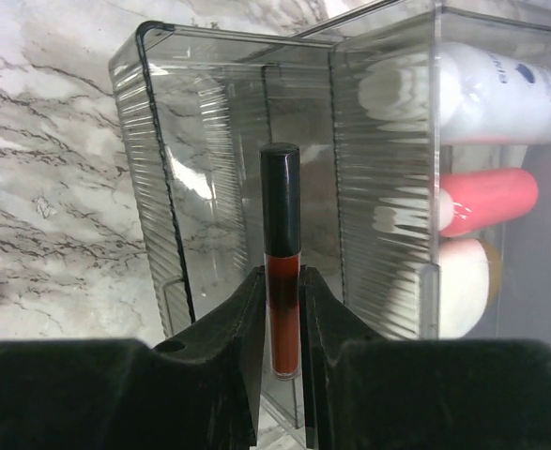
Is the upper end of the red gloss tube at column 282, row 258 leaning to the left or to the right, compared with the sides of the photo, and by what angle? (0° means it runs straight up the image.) left by 1°
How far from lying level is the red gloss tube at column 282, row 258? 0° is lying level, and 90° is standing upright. 6°
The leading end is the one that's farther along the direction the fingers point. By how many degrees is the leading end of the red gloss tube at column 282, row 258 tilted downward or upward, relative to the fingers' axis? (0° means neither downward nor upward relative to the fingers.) up by 60°
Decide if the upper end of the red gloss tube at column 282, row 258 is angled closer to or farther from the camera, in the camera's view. closer
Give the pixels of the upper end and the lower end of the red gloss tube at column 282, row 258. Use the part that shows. column 279, row 143 and column 284, row 379
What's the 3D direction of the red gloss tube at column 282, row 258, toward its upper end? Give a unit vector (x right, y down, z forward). (-0.02, -0.94, -0.33)
